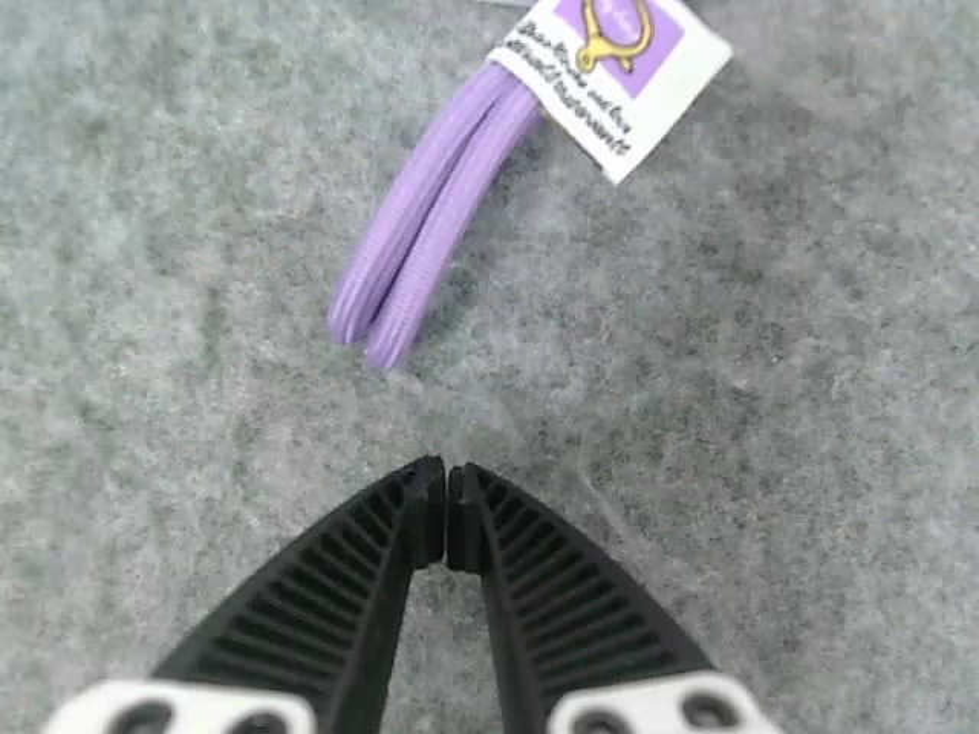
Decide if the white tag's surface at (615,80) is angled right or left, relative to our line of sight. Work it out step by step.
Normal (right, down, forward): [0.11, -0.07, -0.99]
Result: right
